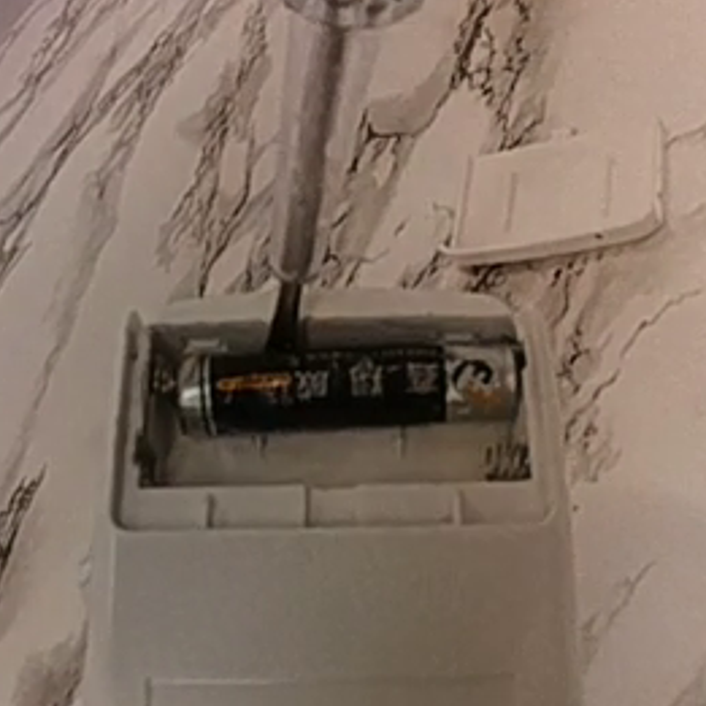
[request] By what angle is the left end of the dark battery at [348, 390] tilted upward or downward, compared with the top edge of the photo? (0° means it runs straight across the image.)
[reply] Down by 4 degrees.
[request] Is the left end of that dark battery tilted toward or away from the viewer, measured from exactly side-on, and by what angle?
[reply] Toward by 1 degree.
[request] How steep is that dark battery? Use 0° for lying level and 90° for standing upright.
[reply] 32 degrees.
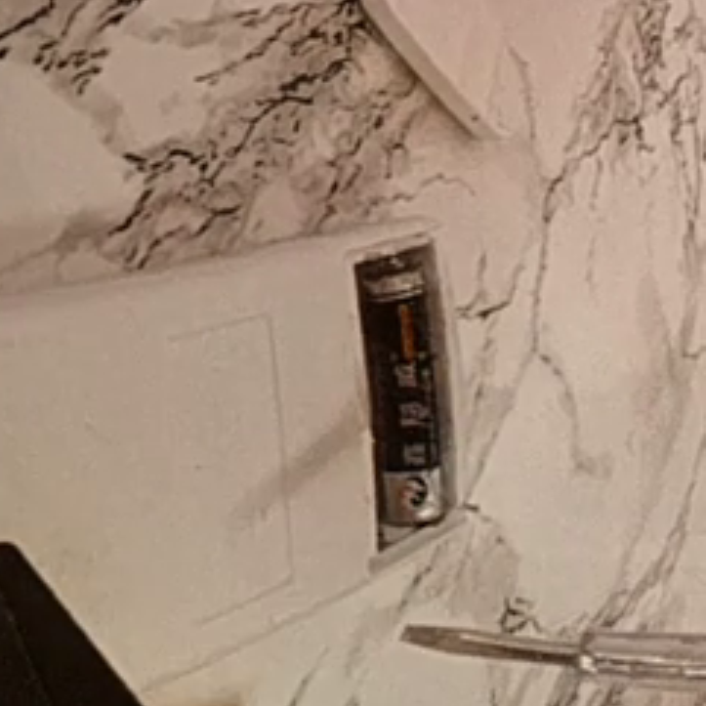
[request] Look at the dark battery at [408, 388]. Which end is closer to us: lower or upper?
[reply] Upper.
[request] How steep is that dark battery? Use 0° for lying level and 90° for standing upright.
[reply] 1 degree.
